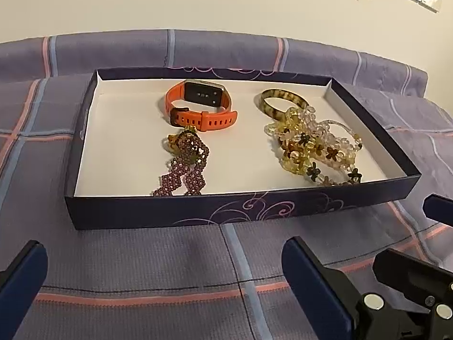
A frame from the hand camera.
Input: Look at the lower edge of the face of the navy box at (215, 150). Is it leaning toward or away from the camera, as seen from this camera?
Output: toward
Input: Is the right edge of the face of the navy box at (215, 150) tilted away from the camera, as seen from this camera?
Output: yes
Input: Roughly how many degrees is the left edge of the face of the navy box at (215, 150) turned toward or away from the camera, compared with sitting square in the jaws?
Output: toward by 1 degree
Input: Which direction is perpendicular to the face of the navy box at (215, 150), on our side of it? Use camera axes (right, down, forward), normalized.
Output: [0.18, -0.72, -0.67]
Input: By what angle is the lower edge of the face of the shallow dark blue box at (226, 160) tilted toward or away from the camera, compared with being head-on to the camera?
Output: toward by 49 degrees
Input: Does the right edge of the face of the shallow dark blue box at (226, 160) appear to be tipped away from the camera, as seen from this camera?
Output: yes
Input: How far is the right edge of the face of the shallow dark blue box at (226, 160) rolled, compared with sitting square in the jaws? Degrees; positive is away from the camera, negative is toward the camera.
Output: 2
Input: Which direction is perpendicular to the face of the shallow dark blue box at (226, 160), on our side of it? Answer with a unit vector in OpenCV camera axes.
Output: [0.19, -0.72, -0.67]
